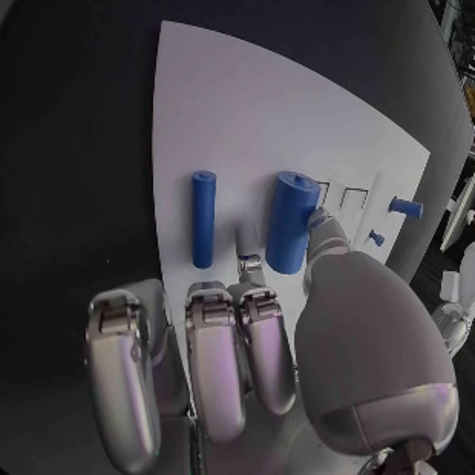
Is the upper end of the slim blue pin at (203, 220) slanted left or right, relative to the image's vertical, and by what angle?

1° right

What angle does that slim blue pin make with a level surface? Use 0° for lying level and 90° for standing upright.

2°

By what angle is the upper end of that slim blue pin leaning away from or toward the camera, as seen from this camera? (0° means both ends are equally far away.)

30° toward

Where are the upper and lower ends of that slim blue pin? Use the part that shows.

(204, 170) and (203, 269)

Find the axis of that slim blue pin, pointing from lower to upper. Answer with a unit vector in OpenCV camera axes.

x=0.09, y=-0.84, z=-0.54

